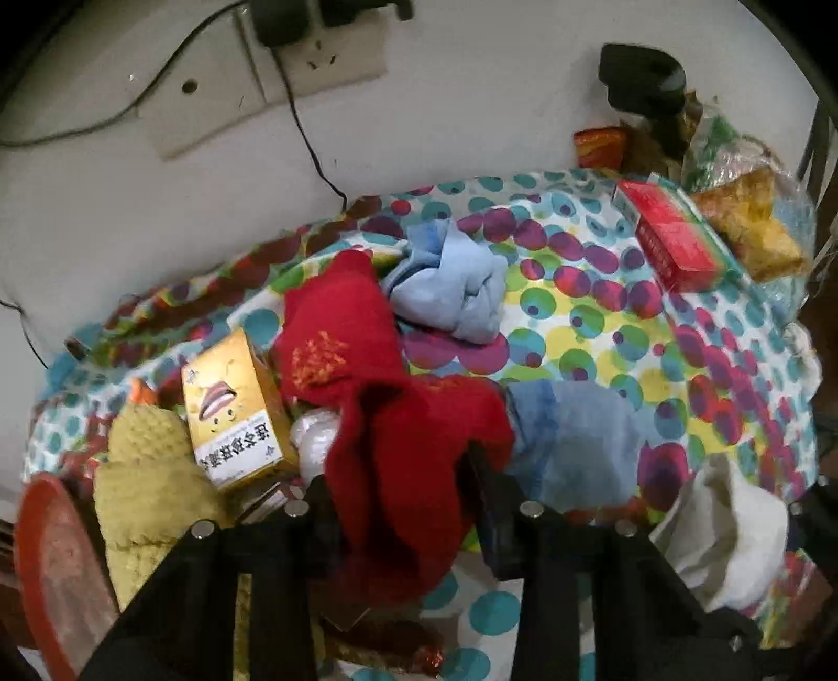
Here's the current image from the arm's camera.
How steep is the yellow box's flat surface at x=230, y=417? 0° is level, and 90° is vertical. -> 0 deg
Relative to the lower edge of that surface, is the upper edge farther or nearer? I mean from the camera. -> farther
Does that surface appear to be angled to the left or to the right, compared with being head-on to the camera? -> left
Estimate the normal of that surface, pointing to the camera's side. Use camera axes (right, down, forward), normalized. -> x=-0.09, y=-0.52, z=-0.85
